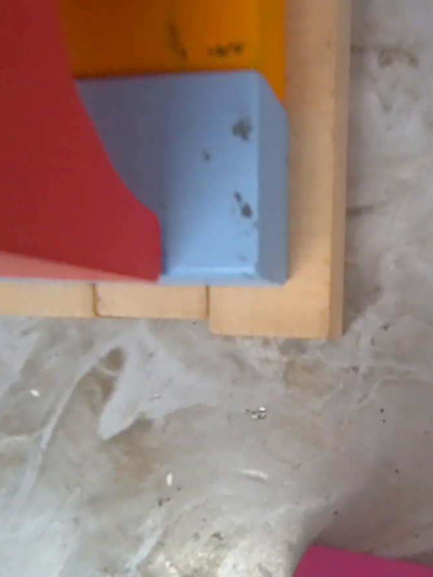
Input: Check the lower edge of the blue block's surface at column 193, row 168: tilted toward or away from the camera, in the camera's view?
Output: Toward.
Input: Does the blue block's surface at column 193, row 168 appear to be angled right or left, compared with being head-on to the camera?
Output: Left.
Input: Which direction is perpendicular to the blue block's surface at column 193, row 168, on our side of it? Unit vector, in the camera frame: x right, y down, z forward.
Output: x=-0.44, y=-0.09, z=-0.89
